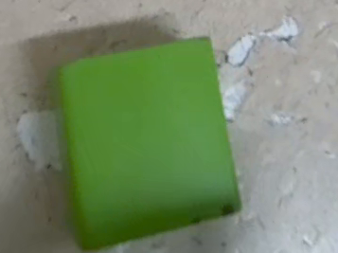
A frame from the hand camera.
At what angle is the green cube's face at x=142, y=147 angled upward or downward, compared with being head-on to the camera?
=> down by 4°
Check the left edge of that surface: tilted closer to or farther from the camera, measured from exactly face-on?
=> closer
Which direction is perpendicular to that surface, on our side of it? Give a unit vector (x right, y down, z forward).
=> [0.24, 0.04, -0.97]
